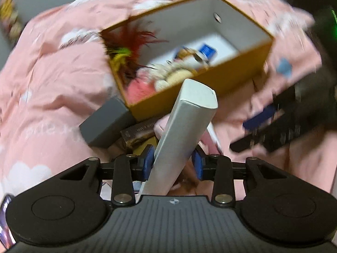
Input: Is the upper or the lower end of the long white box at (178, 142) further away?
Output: The lower end
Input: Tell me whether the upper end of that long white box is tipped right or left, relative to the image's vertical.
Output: Right
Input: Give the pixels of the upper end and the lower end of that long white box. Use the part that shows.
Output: (206, 85) and (149, 198)
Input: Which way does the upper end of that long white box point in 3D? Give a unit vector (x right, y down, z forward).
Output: (0.34, -0.79, -0.51)
